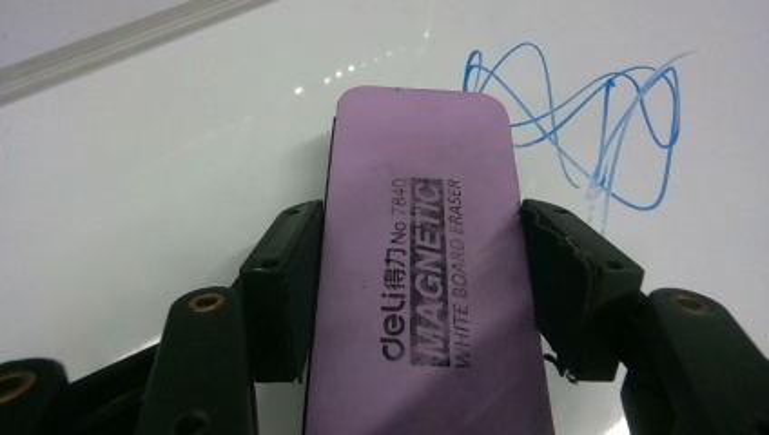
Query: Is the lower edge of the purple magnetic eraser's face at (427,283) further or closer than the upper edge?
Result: Closer.
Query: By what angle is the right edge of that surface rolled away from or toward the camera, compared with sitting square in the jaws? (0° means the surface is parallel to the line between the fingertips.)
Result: 2° away.
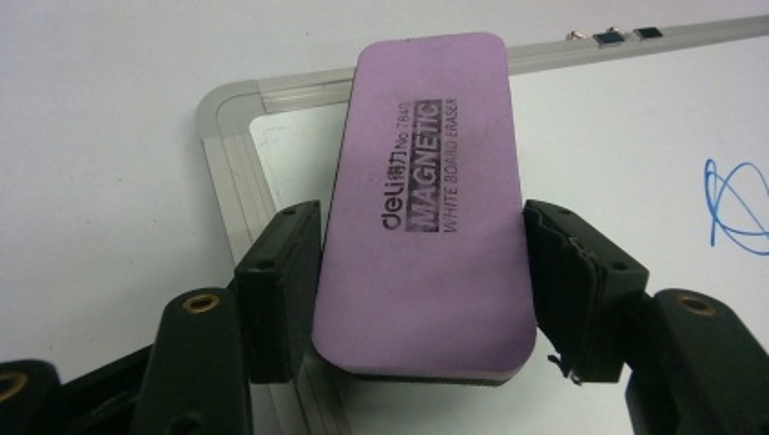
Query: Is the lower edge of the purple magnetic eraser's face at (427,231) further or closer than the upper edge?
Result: Closer.
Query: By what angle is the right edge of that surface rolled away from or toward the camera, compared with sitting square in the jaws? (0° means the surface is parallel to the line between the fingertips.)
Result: 5° toward.
